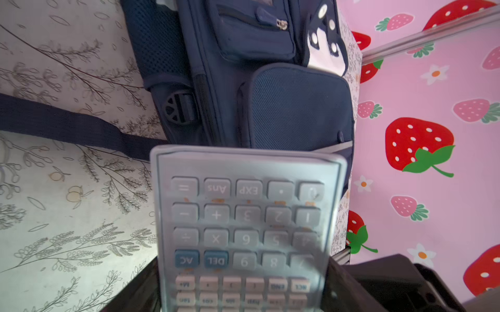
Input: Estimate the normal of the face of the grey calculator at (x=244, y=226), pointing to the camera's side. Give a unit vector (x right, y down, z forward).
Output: x=0.09, y=0.15, z=-0.98
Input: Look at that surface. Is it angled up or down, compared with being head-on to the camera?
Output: Down
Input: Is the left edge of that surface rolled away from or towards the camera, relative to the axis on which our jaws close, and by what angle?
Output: 2 degrees towards
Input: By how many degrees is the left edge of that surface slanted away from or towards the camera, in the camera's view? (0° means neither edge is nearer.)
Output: 4 degrees towards
